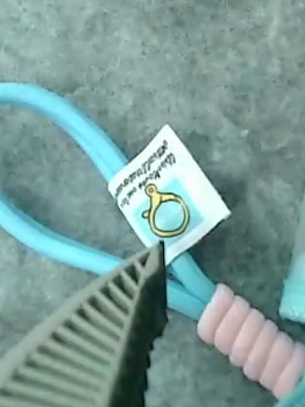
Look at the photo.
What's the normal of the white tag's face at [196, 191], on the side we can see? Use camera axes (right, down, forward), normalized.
[-0.32, -0.15, -0.93]
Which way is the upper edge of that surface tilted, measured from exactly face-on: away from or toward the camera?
away from the camera
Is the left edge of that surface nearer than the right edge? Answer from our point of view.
no
